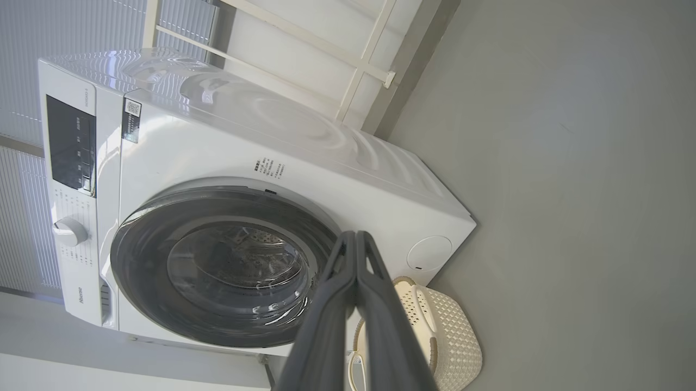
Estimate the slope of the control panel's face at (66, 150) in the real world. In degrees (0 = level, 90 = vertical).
84 degrees

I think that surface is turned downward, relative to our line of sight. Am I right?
yes

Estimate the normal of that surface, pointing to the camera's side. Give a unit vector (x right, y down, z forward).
(0.00, 0.49, -0.87)

